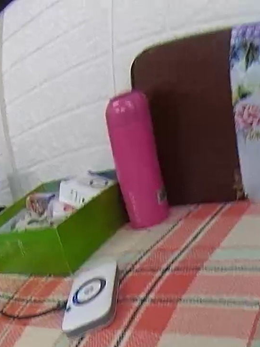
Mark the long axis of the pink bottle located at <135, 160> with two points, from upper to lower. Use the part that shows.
<123, 93> and <152, 226>
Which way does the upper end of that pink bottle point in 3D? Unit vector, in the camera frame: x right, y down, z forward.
(-0.29, -0.93, -0.23)
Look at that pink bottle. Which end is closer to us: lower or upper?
upper
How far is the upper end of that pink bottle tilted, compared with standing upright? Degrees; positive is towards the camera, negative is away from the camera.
0
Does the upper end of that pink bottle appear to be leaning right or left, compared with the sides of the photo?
left
